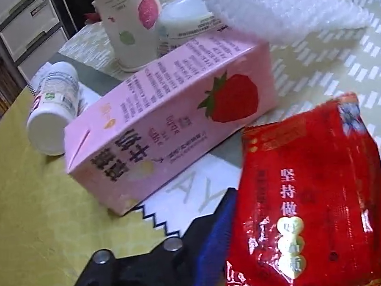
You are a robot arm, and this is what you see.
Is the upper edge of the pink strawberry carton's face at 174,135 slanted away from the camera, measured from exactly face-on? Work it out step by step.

Normal (right, down, forward): x=0.40, y=0.62, z=-0.68
Result: No

